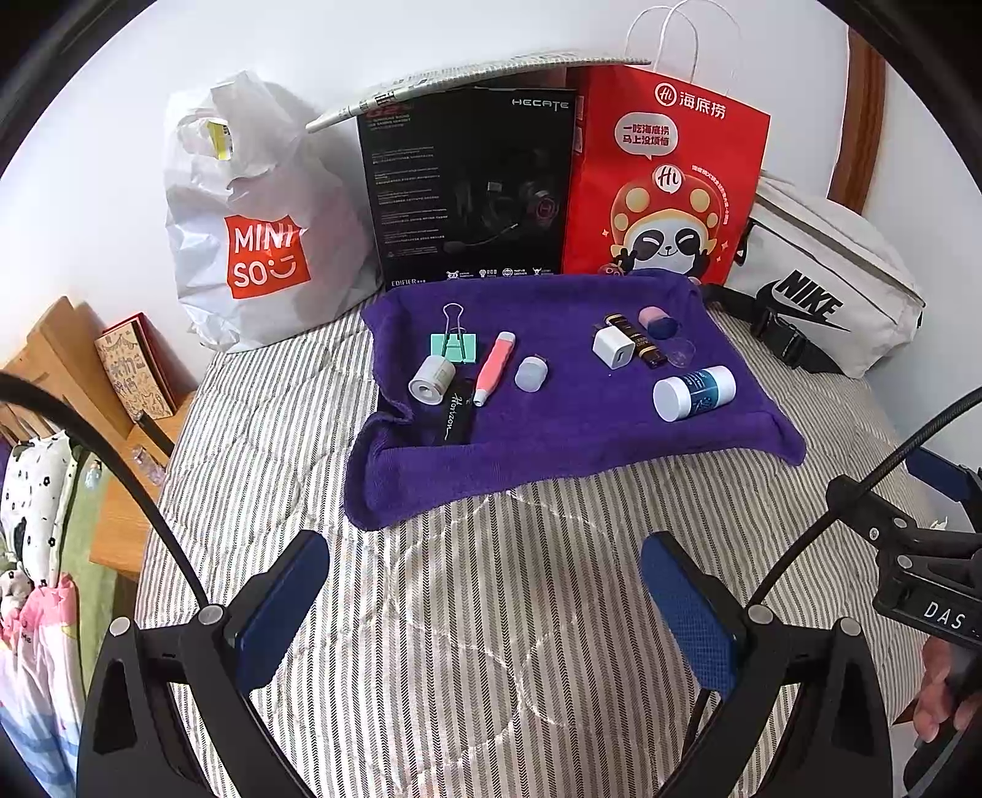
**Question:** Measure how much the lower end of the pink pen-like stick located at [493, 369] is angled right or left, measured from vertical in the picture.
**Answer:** Left by 25°

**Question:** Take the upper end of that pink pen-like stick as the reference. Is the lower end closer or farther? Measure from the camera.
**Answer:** Closer

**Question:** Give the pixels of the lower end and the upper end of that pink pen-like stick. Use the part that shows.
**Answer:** [475, 406] and [510, 332]

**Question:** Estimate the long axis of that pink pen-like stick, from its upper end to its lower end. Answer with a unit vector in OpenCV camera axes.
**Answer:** (-0.33, 0.73, -0.59)

